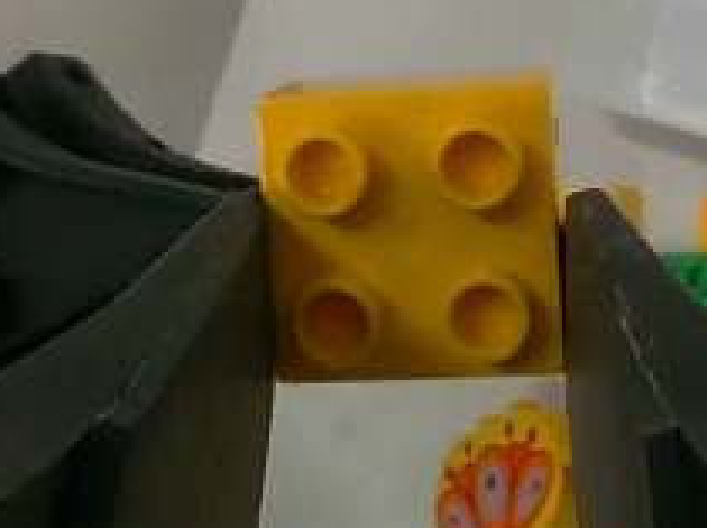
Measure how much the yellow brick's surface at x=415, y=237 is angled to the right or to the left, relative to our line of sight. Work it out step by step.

Normal (right, down, forward): x=-0.15, y=0.18, z=-0.97
Result: to the left by 6 degrees

